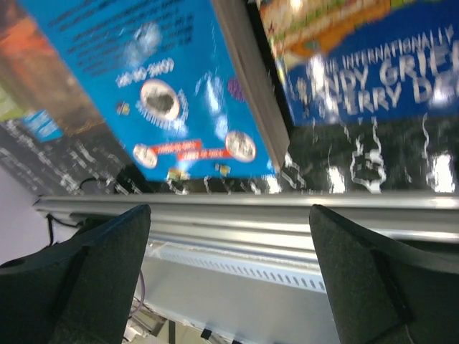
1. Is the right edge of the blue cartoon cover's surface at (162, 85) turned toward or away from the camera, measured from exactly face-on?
toward
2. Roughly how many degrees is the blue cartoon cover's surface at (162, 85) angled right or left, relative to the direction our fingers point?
left by 22 deg
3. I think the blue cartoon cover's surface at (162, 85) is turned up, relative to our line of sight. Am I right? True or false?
false
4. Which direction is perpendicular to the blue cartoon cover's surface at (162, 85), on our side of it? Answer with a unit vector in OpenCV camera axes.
x=-0.38, y=0.67, z=-0.64
